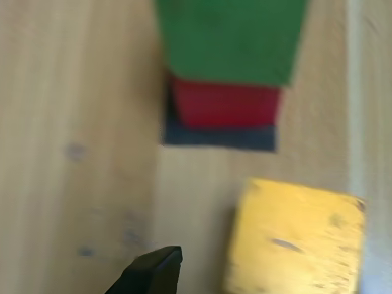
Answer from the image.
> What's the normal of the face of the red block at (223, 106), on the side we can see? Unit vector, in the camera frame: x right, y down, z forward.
(-0.01, 0.86, -0.51)
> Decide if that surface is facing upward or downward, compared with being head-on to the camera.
Down
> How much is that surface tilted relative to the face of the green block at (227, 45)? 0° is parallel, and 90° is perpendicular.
2 degrees
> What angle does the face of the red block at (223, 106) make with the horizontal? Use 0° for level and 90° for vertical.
87 degrees
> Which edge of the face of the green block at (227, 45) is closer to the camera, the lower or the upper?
Upper
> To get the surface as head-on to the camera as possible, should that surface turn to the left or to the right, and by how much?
Turn it 2 degrees right
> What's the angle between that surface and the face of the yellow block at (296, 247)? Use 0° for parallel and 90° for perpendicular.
87 degrees
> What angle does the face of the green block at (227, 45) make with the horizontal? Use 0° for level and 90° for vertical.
88 degrees
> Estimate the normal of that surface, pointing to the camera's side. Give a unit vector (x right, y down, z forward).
(-0.05, 0.87, -0.50)
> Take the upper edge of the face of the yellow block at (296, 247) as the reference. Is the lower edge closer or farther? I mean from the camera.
Closer
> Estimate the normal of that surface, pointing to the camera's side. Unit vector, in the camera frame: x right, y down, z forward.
(-0.10, -0.46, -0.88)
